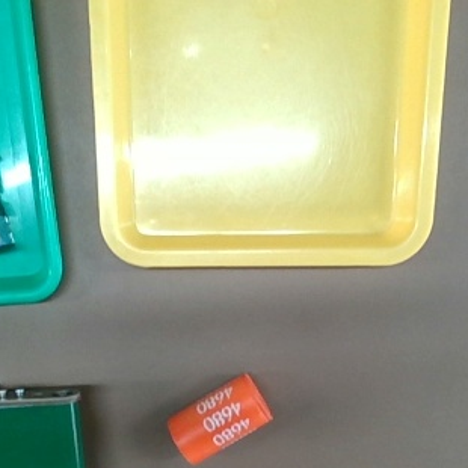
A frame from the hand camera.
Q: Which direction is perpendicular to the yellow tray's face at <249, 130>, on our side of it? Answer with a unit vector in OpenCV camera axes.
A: x=0.04, y=0.03, z=-1.00
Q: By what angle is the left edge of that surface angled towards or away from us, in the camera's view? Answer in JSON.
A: {"direction": "towards", "degrees": 4}
